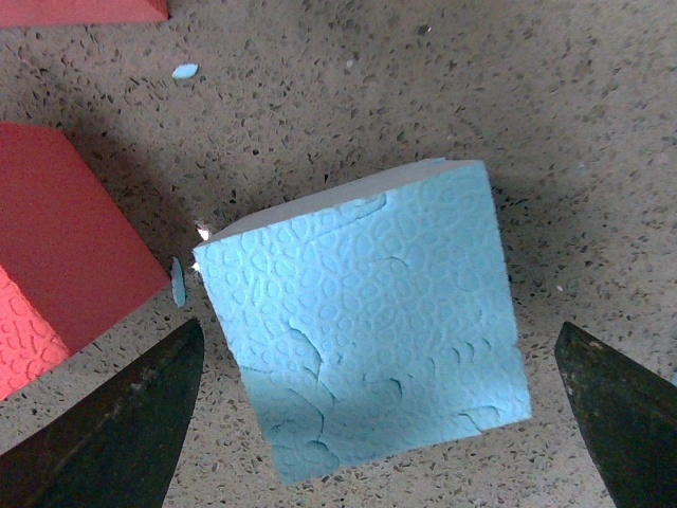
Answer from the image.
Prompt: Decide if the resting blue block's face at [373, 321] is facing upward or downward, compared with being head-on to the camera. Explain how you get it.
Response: Normal (right, down, forward): [0.06, 0.18, -0.98]
Result: down

